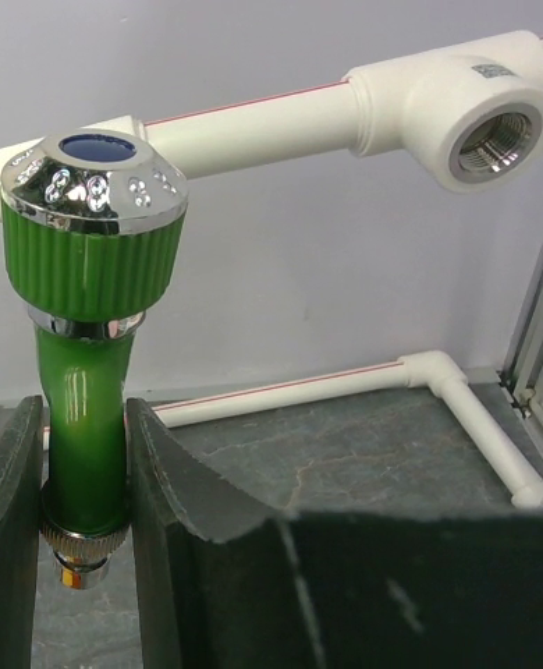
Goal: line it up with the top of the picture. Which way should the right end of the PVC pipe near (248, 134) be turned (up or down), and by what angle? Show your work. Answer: Ends: right (358, 113); left (150, 153)
Result: turn it down by 11°
